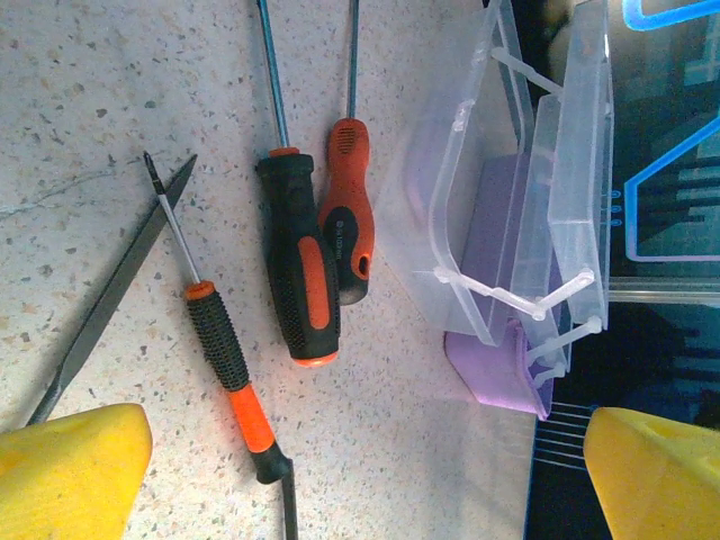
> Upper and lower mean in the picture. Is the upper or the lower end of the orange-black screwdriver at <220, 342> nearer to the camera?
the upper end
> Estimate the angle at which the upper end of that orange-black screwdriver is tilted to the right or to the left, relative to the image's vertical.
to the left by 22 degrees
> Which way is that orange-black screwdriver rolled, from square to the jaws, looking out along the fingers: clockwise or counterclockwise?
counterclockwise
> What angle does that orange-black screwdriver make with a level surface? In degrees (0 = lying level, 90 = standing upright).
2 degrees
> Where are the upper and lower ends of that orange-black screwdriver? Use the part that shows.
<145, 152> and <299, 536>
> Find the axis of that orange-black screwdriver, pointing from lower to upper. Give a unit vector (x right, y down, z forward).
x=-0.24, y=-0.91, z=-0.33
